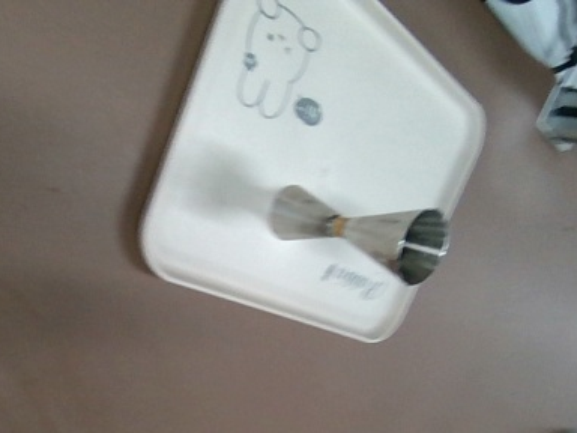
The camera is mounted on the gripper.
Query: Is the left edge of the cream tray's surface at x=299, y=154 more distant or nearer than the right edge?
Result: Nearer.
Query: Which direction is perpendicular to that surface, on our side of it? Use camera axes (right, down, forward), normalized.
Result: x=0.68, y=0.21, z=-0.70
